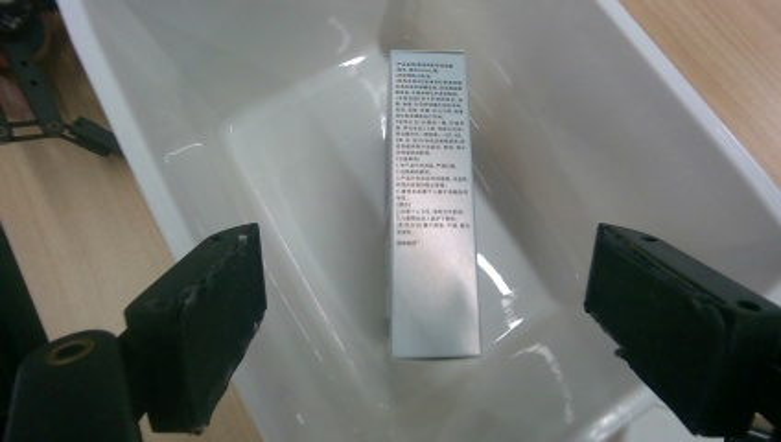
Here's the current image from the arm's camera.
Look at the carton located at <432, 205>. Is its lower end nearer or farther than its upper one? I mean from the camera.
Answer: nearer
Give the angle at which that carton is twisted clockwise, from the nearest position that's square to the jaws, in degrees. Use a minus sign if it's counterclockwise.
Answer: -1
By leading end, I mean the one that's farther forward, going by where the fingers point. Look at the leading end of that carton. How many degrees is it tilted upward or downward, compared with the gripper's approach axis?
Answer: 58° upward
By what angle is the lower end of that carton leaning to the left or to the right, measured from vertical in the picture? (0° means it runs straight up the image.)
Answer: 2° to the right
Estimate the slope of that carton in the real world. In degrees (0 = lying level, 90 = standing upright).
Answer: 1°
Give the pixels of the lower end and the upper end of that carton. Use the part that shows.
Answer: <436, 358> and <427, 48>
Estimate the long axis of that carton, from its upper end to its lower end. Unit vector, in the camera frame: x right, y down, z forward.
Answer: [0.00, 0.97, -0.24]
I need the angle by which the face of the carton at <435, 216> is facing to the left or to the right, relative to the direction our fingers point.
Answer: 2° to the right
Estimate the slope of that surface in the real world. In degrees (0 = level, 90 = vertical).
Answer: 2°
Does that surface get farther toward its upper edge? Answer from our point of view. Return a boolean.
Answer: true
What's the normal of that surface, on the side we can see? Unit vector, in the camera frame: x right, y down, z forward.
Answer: [0.04, -0.24, -0.97]
